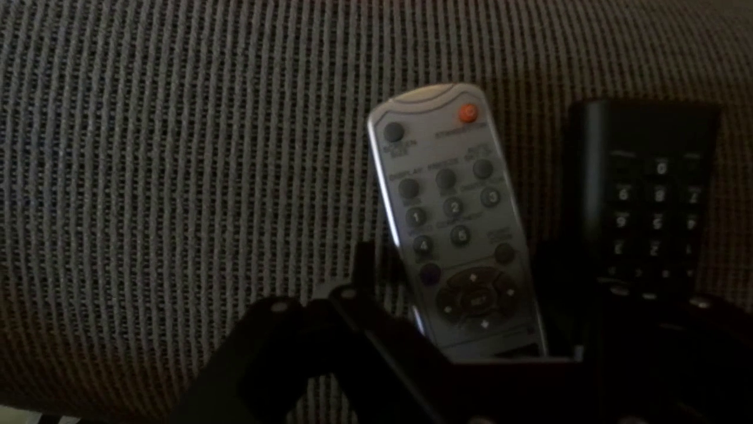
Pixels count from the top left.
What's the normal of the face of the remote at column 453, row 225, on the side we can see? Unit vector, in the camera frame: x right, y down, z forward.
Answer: x=0.05, y=0.01, z=-1.00
